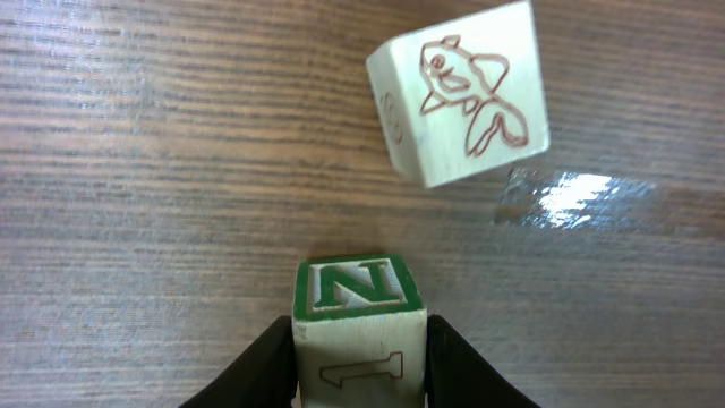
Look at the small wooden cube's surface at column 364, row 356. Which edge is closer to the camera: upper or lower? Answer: The upper edge
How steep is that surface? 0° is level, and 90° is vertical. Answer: 2 deg
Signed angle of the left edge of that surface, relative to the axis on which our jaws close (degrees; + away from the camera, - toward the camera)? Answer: -6
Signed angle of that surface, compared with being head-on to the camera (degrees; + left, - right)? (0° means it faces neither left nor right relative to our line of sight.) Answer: -7
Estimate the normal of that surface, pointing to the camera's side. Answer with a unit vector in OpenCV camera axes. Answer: [0.10, 0.23, -0.97]
